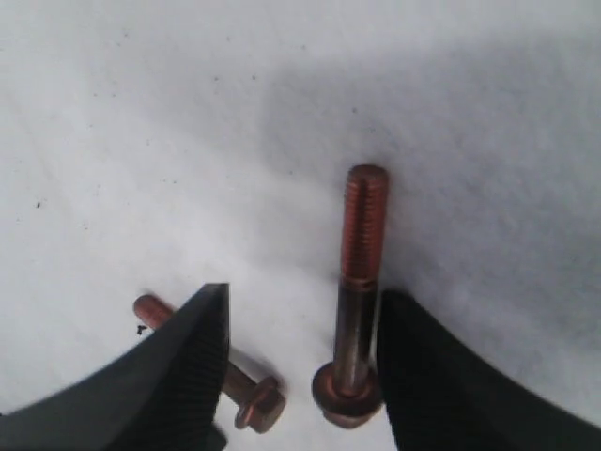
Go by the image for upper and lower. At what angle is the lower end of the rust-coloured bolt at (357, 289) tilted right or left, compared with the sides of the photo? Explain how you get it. Ends: lower (343, 427); upper (370, 165)
Result: left by 6°
